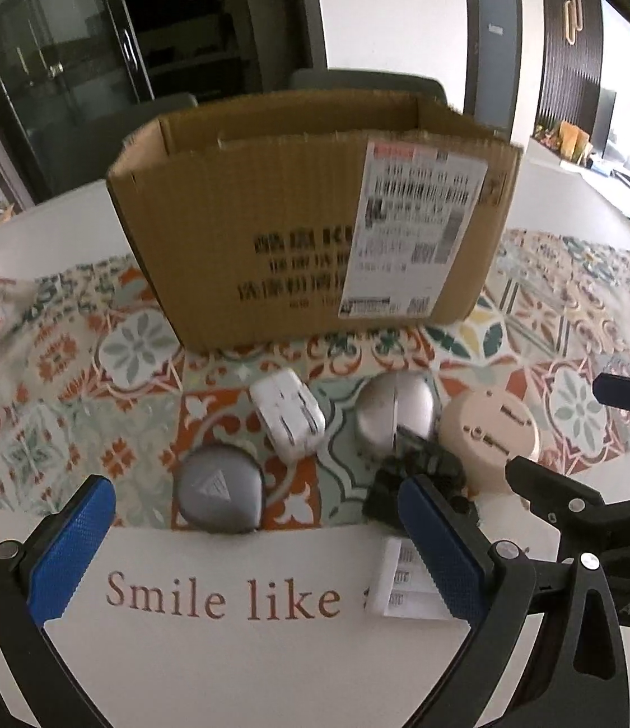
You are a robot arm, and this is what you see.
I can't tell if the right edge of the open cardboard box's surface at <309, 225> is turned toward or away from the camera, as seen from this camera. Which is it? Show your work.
Normal (right, down, forward): [0.16, 0.82, -0.56]
Result: away

